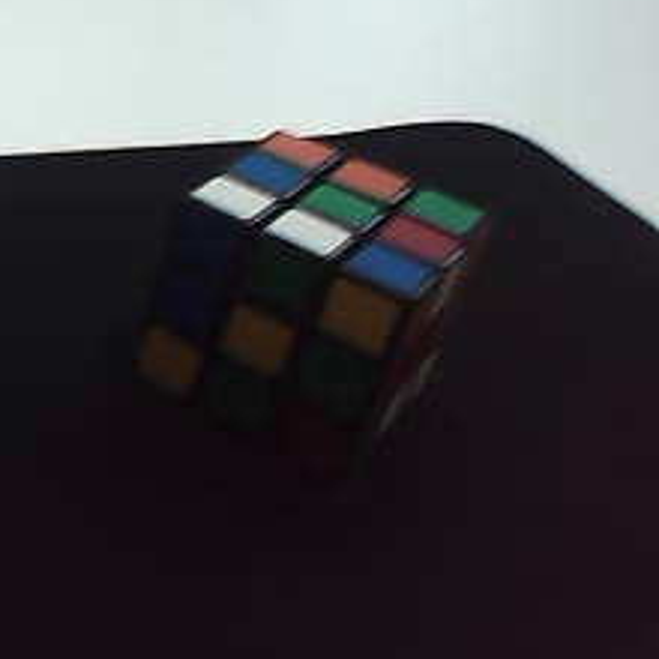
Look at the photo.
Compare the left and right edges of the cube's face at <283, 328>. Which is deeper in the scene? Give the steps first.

Normal (right, down, forward): x=-0.36, y=0.40, z=-0.84
Result: Left.

